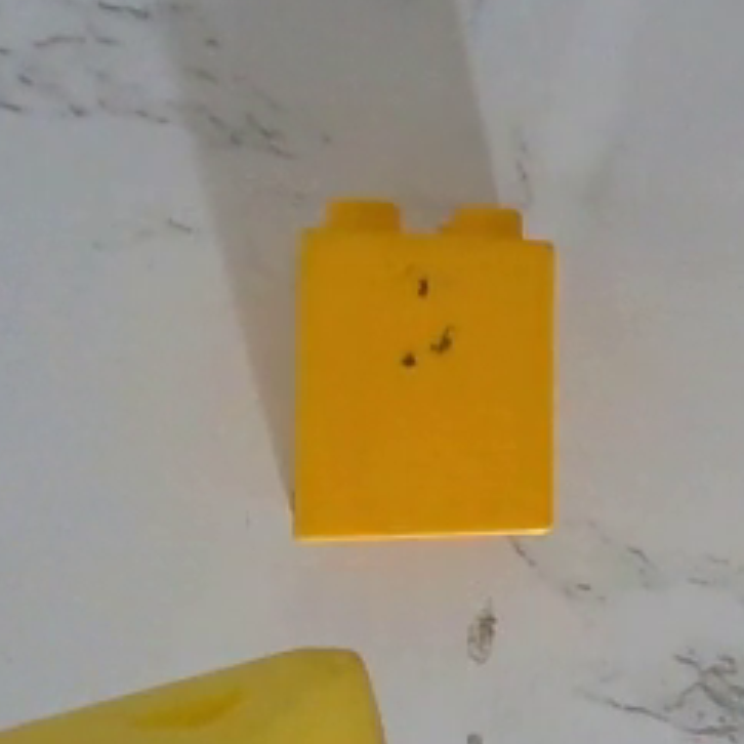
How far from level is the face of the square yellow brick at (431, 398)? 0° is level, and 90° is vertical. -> 0°
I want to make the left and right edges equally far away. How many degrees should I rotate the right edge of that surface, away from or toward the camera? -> Turn it toward the camera by 6°
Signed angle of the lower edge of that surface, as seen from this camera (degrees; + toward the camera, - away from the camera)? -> 0
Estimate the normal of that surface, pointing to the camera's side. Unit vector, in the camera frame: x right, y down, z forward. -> (0.05, -0.02, -1.00)
